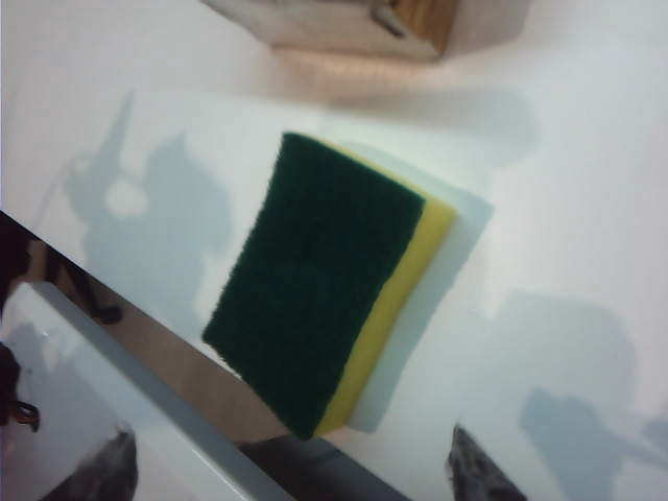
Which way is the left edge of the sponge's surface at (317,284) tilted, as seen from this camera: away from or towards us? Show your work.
Normal (right, down, forward): (-0.63, -0.03, -0.77)
Result: away
